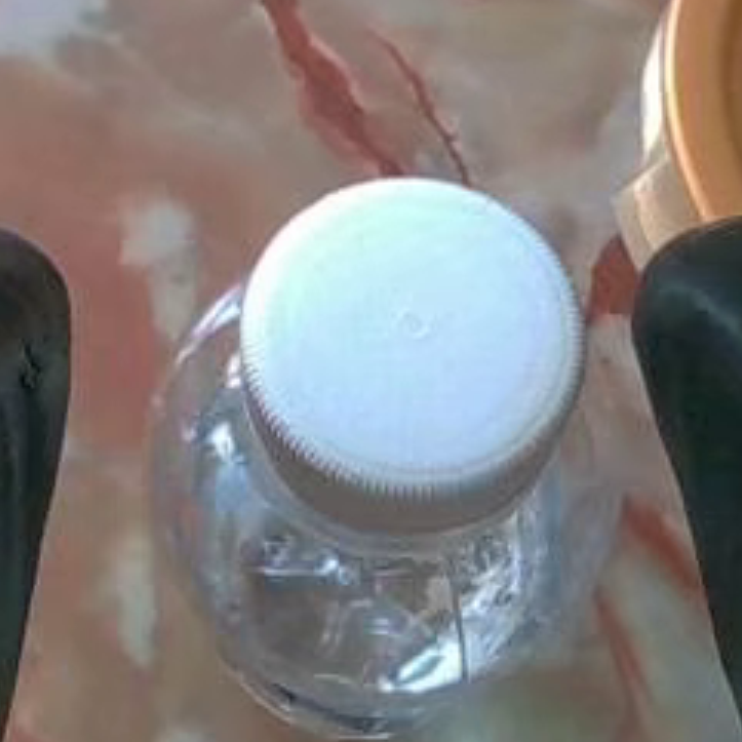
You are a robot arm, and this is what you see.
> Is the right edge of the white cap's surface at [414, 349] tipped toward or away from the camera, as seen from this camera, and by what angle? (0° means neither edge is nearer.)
4° toward the camera
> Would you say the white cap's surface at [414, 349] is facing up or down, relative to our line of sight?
up
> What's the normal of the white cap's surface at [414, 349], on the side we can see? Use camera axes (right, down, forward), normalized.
x=-0.09, y=-0.37, z=-0.92
